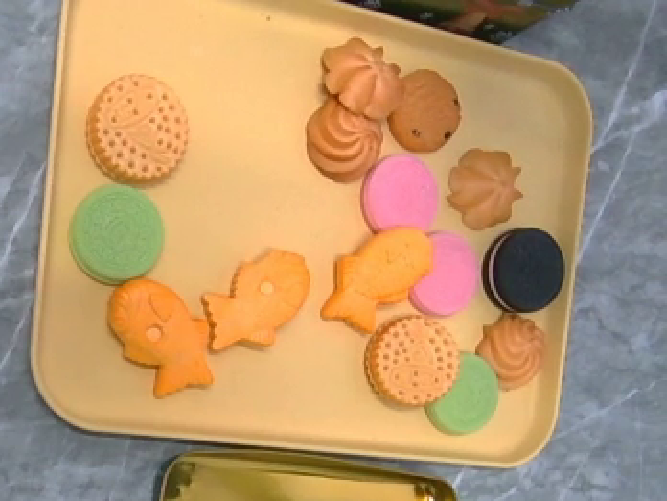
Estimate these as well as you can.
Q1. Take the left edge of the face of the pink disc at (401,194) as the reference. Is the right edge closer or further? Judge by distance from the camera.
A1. further

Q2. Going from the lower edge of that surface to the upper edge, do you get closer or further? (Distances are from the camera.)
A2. further

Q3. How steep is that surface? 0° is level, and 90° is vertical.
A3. 2°

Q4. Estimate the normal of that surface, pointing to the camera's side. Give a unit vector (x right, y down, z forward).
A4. [0.57, -0.19, -0.80]

